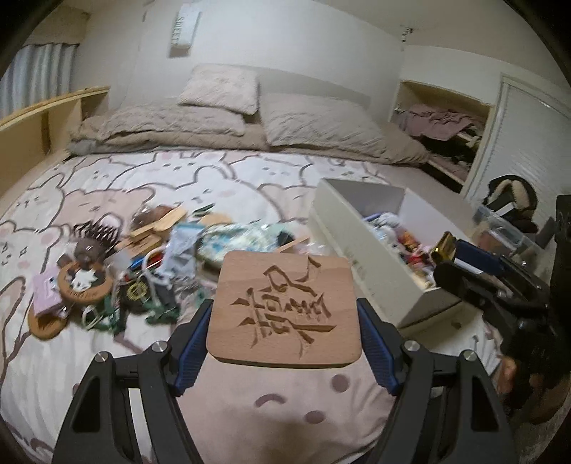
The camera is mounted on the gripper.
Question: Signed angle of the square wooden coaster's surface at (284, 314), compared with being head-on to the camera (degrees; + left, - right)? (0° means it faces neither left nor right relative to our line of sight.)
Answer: -5

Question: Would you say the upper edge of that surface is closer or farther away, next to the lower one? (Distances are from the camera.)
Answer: Farther away

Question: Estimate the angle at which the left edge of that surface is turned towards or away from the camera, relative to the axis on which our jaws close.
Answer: Towards by 3 degrees

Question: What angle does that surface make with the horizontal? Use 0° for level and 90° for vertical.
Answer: 11 degrees

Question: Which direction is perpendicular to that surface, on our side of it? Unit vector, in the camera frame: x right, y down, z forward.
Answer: [0.08, -0.69, -0.72]

